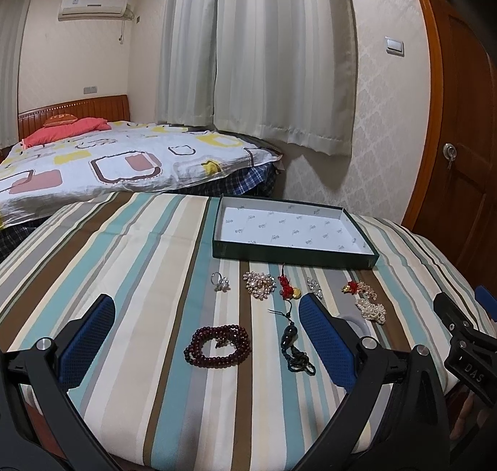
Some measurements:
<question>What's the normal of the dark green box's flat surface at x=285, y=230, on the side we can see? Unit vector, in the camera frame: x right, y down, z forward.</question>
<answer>[0.13, -0.83, -0.54]</answer>
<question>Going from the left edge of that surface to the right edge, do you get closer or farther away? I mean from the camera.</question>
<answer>farther away</answer>
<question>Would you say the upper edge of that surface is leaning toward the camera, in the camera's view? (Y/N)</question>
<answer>N</answer>
